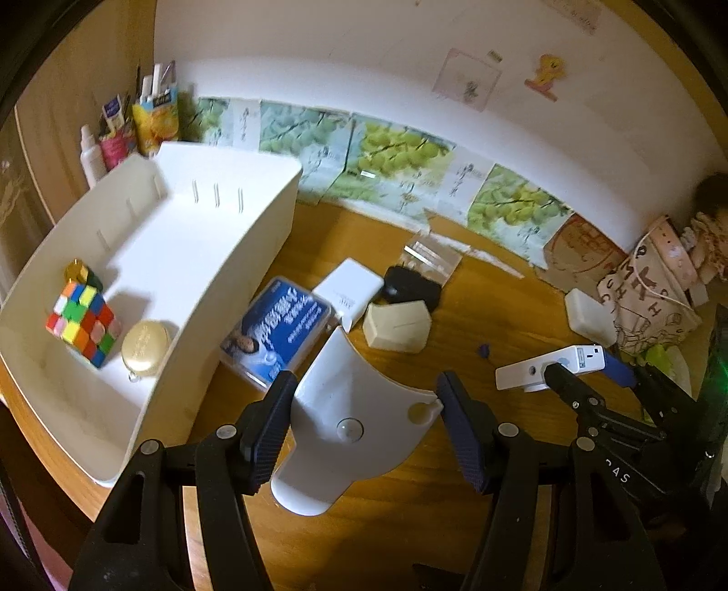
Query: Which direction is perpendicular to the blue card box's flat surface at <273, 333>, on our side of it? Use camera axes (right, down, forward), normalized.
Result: [0.23, -0.56, -0.80]
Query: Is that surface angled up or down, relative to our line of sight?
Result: up
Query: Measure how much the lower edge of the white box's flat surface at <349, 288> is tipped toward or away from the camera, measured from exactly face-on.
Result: 36 degrees toward
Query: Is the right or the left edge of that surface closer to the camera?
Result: left
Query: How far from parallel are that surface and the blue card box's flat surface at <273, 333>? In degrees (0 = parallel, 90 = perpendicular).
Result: 1 degree
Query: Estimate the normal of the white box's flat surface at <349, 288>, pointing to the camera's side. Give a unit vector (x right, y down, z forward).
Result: [0.22, -0.56, -0.80]
